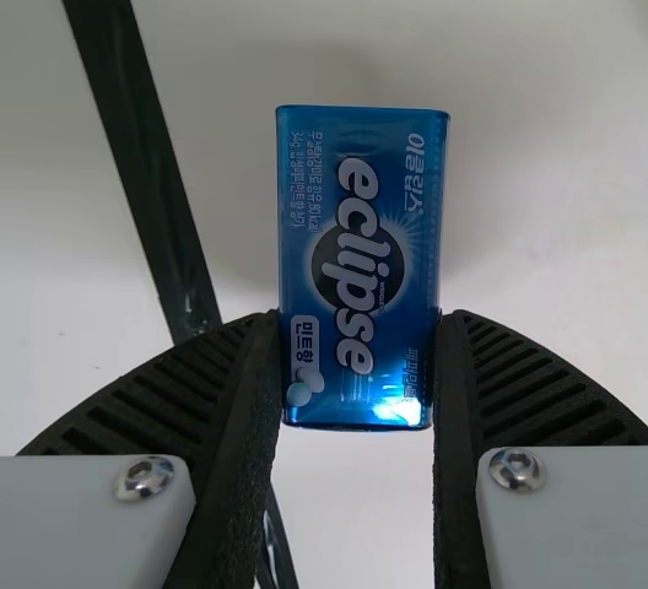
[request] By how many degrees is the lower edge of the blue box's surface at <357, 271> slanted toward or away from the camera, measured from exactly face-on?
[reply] 9 degrees away from the camera
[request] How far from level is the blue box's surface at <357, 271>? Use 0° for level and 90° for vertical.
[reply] 4 degrees
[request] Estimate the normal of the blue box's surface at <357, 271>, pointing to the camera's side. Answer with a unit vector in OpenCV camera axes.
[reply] x=-0.13, y=0.21, z=-0.97
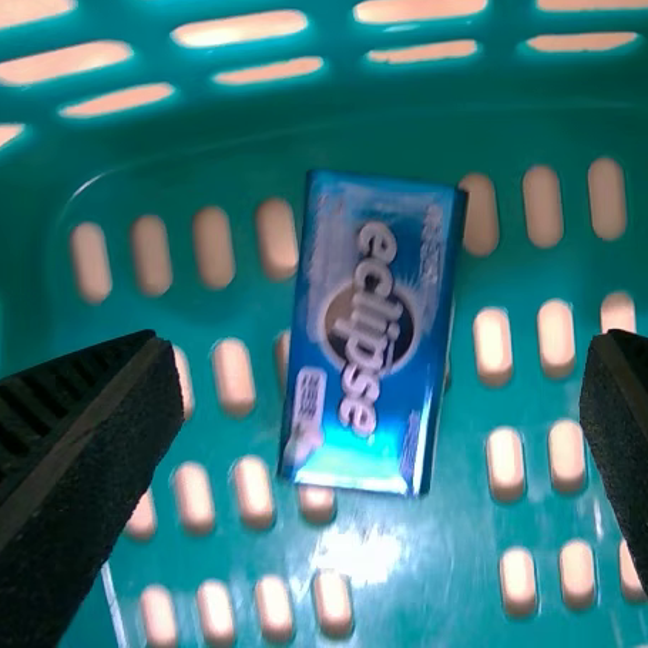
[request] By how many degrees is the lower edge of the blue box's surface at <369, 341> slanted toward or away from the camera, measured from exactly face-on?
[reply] 8 degrees away from the camera
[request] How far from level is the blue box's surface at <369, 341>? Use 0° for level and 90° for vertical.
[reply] 3 degrees
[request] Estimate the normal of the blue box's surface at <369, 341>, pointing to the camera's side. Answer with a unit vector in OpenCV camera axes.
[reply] x=-0.17, y=0.11, z=-0.98
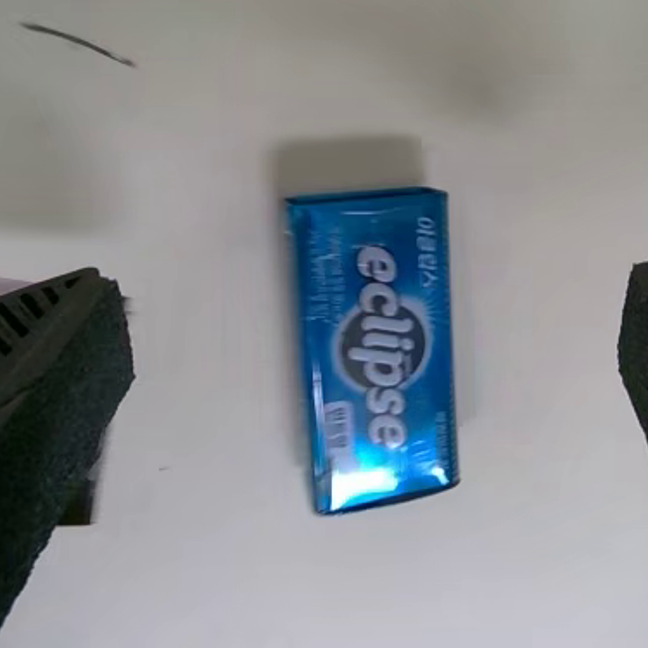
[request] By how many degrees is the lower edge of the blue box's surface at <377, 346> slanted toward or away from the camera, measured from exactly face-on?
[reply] 18 degrees away from the camera
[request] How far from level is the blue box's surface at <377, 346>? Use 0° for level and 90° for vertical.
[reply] 2 degrees
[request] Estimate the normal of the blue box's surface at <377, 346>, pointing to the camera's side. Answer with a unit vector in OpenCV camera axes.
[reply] x=0.18, y=0.26, z=-0.95
